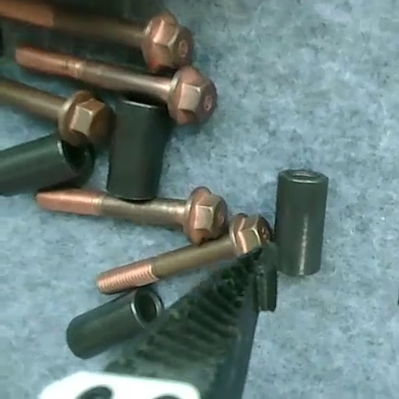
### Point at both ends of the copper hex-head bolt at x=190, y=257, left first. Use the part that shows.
x=98, y=288 and x=271, y=230

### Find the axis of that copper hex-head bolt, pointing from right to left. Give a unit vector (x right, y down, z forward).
x=-0.79, y=0.31, z=0.52

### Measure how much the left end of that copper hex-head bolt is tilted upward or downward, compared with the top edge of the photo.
Down by 19°

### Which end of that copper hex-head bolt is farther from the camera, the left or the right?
Left

